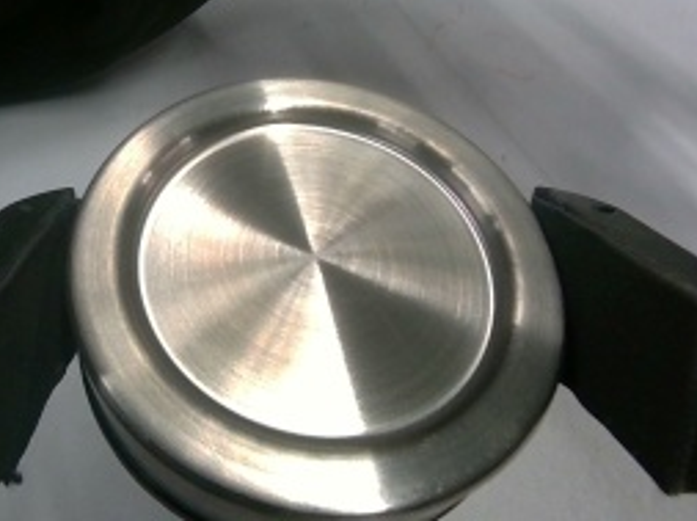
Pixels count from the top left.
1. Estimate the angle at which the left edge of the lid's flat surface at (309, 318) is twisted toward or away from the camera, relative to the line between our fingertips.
1 degree toward
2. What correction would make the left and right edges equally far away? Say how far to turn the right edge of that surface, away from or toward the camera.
turn it 7 degrees toward the camera
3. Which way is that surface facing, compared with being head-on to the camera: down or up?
up
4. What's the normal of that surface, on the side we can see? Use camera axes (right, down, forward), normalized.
[0.17, -0.44, -0.88]
